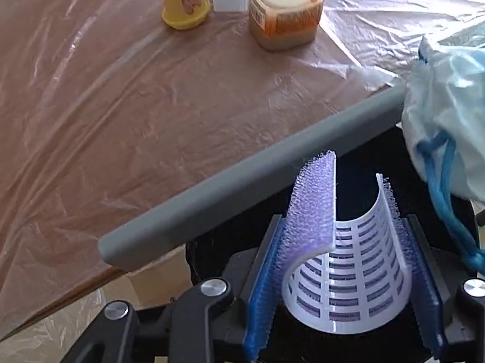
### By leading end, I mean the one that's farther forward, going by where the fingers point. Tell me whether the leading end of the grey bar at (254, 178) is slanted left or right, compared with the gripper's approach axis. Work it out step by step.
Ends: right (408, 93); left (105, 264)
Axis, left to right (right, down, forward): x=0.87, y=-0.48, z=0.12
Fingers: x=0.27, y=-0.36, z=0.89
Result: Right

